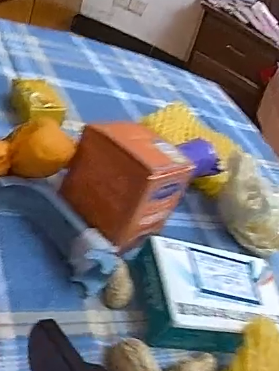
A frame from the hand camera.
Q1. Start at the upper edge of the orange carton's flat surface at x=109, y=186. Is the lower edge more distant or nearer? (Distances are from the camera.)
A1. more distant

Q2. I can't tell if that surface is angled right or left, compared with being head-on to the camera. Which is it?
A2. left

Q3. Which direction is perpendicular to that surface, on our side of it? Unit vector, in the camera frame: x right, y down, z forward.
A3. x=-0.44, y=0.13, z=-0.89

